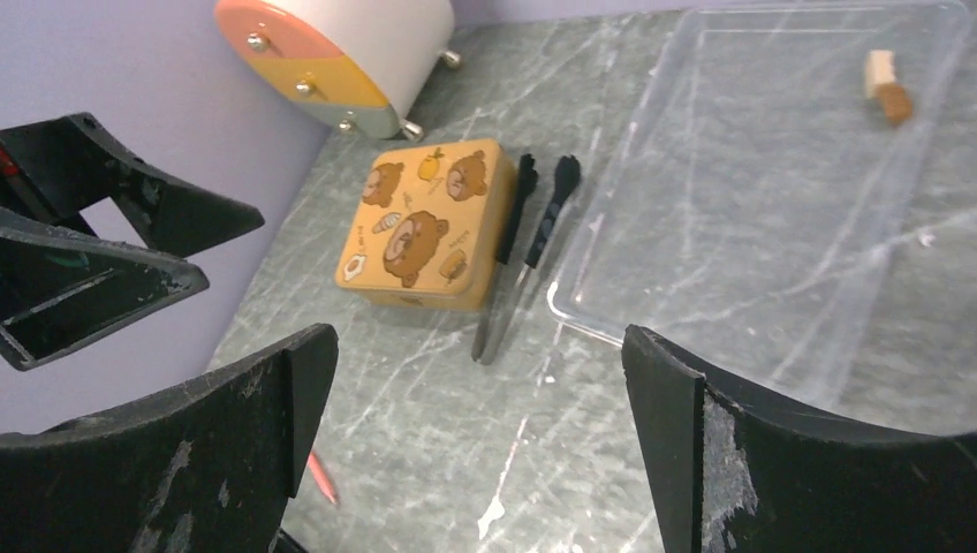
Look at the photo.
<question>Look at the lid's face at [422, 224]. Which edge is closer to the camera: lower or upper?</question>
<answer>Lower.</answer>
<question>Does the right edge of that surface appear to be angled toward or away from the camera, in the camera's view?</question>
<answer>Toward.</answer>
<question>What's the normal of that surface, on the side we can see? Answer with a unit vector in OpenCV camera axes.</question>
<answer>(-0.47, -0.36, -0.81)</answer>
